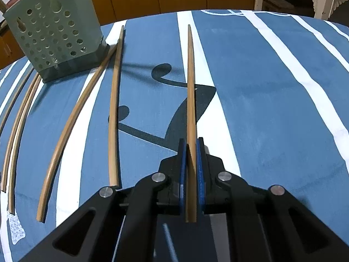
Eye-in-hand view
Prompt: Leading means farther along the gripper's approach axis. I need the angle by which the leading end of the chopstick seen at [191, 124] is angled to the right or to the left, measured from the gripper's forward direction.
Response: 1 degree left

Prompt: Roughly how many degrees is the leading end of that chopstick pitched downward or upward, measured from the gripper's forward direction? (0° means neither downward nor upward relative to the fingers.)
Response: 33 degrees up

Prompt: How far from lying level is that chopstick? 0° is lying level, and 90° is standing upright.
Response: 2 degrees

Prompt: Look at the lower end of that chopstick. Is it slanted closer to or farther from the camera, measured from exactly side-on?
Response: Closer

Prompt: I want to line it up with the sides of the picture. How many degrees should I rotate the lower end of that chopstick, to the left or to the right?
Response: Turn it 1 degree left

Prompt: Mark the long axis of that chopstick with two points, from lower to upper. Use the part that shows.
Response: [193, 222] and [190, 24]

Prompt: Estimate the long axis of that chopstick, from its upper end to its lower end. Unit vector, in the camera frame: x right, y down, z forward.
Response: [-0.05, 0.85, -0.53]

